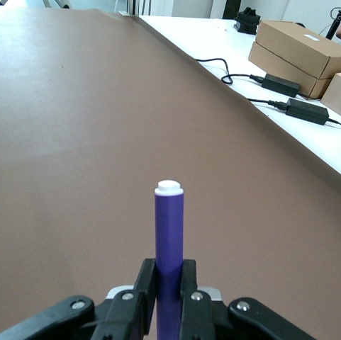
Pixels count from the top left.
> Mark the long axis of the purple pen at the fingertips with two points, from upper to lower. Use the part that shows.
(168,180) and (169,339)
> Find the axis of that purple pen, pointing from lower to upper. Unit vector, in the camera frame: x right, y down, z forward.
(0.00, -0.99, -0.17)
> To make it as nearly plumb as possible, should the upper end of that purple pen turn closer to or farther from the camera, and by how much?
Turn it 31° closer to the camera
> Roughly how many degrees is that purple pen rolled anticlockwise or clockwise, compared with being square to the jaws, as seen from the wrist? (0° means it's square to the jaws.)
1° clockwise
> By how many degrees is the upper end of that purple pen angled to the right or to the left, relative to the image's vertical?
0°
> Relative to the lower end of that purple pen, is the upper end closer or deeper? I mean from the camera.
Closer
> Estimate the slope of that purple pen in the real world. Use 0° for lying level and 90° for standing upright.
56°
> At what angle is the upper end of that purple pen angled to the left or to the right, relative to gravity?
17° left
